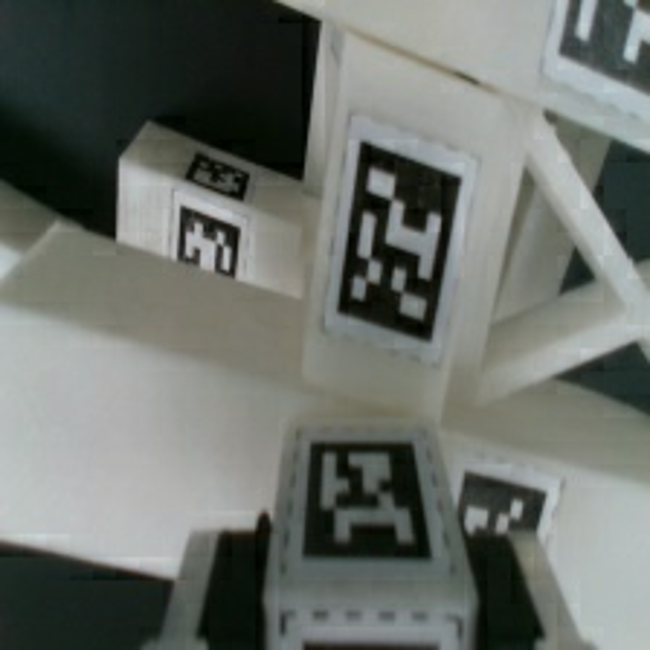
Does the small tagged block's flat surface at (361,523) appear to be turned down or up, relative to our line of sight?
Up
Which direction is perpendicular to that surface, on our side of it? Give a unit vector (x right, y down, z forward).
x=0.01, y=-0.90, z=-0.44
